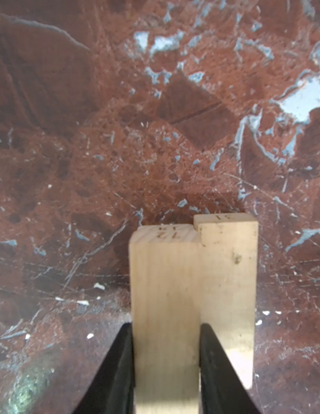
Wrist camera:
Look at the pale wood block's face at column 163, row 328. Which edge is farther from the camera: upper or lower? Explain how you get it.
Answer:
Normal (right, down, forward): x=-0.04, y=0.19, z=-0.98
Result: the lower edge
